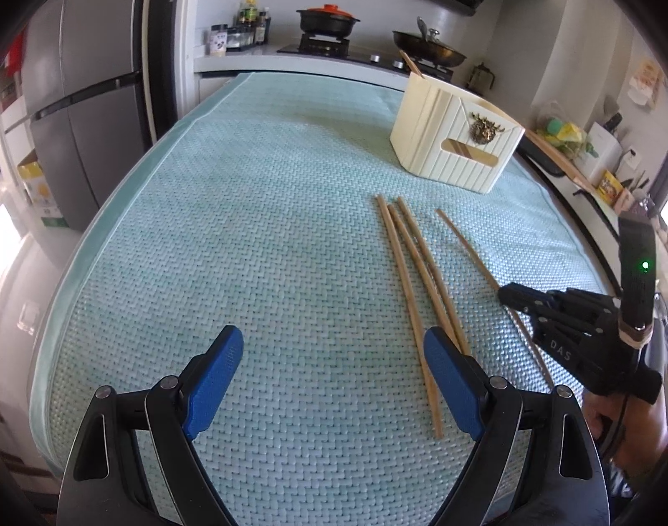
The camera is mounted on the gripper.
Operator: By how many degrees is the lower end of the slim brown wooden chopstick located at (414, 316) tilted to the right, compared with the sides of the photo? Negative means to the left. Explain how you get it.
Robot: Ends: lower (438, 438); upper (379, 194)
Result: 14
